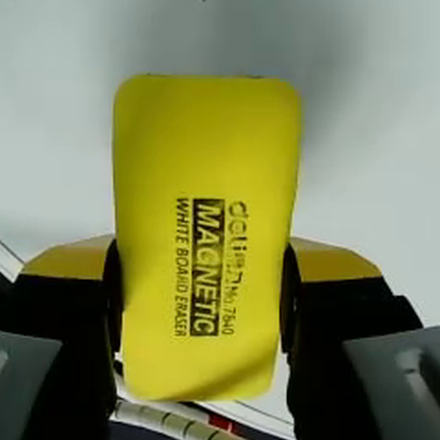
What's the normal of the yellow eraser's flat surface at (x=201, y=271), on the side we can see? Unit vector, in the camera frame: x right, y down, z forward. [0.08, 0.36, -0.93]
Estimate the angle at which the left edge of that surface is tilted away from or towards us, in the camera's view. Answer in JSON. {"direction": "towards", "degrees": 2}
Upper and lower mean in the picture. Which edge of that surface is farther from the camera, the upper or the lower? The lower edge.
